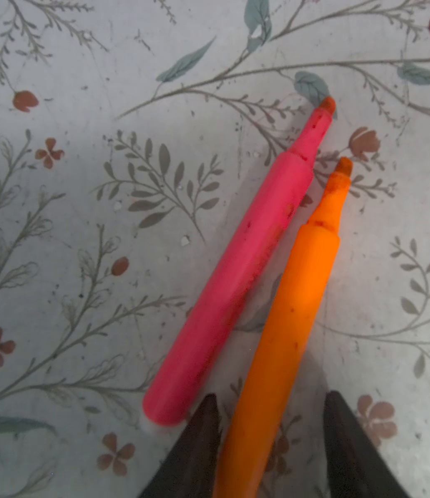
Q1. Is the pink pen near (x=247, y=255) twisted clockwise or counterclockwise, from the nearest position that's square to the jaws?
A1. Clockwise.

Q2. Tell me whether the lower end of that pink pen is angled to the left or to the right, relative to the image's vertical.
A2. To the left.

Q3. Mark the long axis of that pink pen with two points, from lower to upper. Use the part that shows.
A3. (x=154, y=424) and (x=332, y=98)

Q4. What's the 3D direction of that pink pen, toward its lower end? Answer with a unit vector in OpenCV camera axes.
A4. x=-0.50, y=0.86, z=0.03

